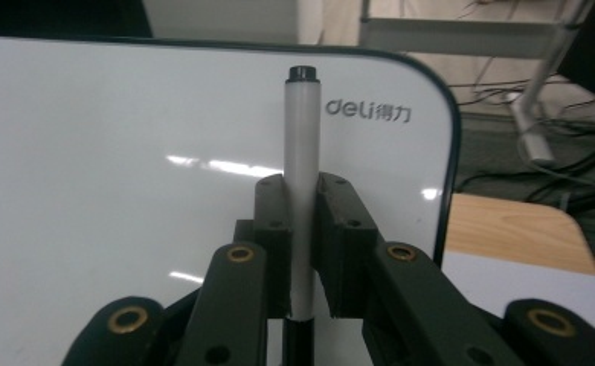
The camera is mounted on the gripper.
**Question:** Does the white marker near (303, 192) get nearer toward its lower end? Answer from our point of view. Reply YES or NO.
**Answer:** NO

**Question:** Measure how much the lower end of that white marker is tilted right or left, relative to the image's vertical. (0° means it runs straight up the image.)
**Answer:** 0°.

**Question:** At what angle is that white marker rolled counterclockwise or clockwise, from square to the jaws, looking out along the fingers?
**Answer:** Counterclockwise by 1°.

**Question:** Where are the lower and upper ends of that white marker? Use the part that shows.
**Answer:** (302, 321) and (303, 66)

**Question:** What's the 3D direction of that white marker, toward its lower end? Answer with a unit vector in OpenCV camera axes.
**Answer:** [0.00, 0.99, 0.16]

